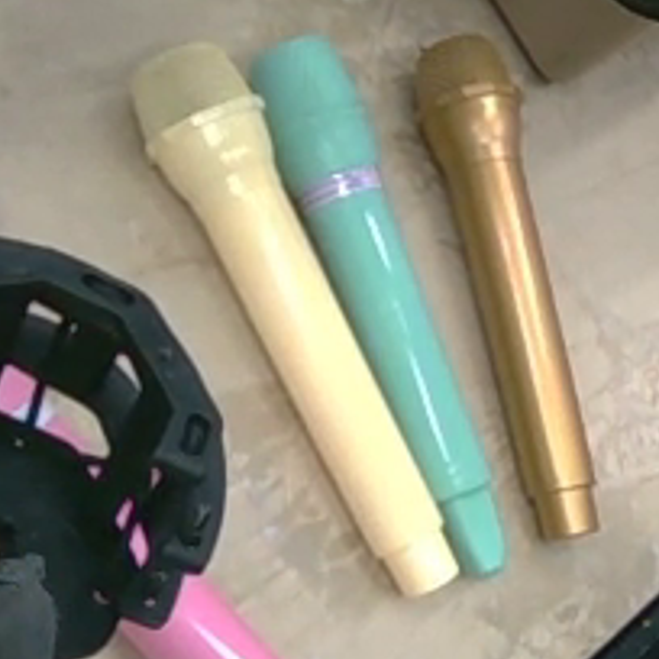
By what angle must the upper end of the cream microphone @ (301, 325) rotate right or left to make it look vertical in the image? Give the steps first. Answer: Ends: upper (164, 53); lower (435, 589)
Result: Turn it 27 degrees right.
